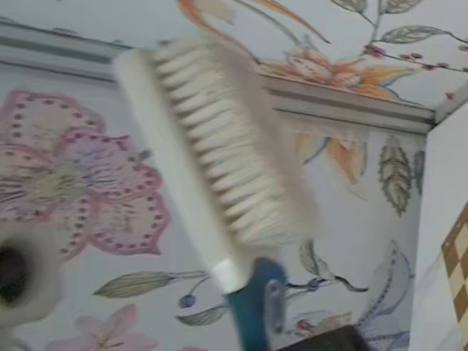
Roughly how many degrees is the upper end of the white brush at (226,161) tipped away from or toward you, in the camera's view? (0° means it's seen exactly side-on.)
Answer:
22° away.
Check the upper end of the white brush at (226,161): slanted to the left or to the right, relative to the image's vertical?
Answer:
Left.
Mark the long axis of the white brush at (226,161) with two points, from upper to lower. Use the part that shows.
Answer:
(177,40) and (272,275)
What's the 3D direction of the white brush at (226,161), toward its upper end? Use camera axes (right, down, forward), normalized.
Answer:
(-0.31, -0.88, 0.35)
